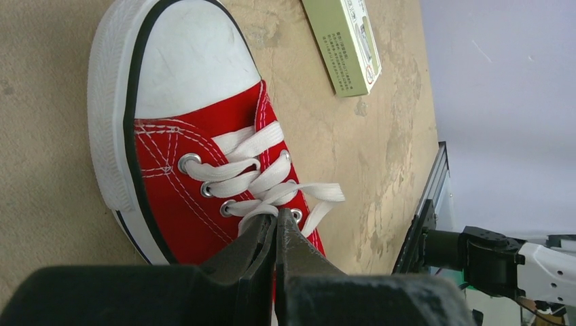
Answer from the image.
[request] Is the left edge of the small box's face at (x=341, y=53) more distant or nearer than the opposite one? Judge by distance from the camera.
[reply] More distant.
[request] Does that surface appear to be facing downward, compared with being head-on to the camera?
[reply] Yes.
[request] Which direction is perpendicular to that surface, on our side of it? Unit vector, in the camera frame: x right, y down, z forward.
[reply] x=-0.47, y=0.64, z=-0.61
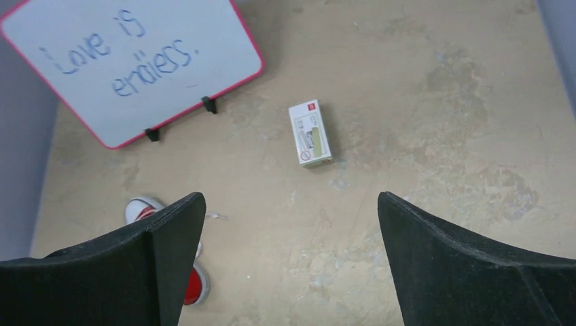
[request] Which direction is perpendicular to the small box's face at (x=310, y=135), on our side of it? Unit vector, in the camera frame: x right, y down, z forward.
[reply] x=-0.31, y=-0.25, z=-0.92
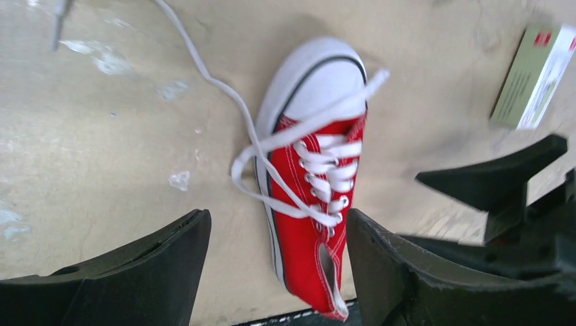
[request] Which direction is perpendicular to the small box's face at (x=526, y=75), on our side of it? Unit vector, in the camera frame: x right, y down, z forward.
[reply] x=-0.90, y=0.08, z=-0.43
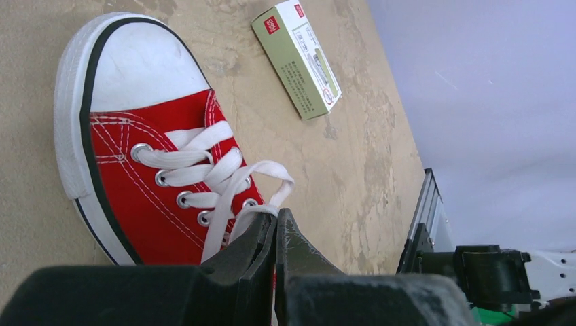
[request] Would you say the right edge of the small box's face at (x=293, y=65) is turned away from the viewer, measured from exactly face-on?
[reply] No.
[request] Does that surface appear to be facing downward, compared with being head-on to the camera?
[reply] Yes.
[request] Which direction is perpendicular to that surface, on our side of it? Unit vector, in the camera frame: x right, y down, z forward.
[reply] x=-0.40, y=0.56, z=-0.73
